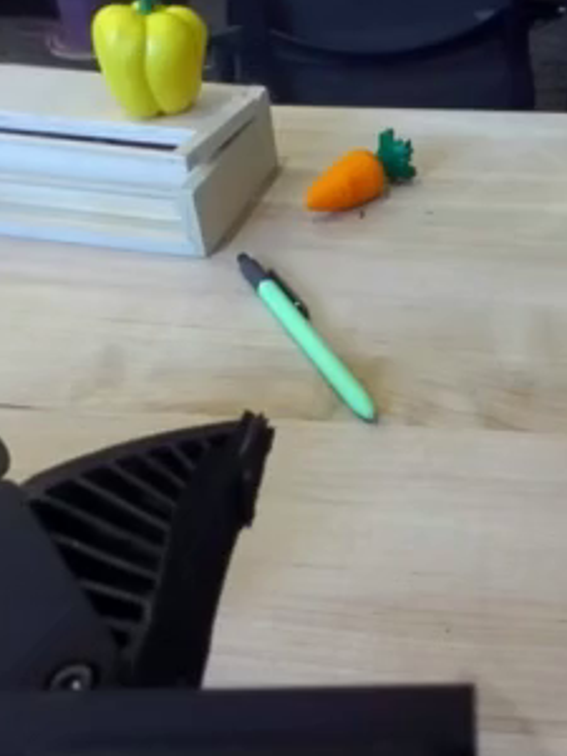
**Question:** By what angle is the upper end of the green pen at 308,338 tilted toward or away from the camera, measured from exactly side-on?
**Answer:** 48° away from the camera

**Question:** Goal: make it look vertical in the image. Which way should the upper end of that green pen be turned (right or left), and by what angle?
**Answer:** Turn it 38° right

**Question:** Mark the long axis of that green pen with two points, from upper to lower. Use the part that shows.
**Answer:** 242,254 and 372,421

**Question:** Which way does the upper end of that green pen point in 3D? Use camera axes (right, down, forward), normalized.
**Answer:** (-0.40, -0.57, 0.72)

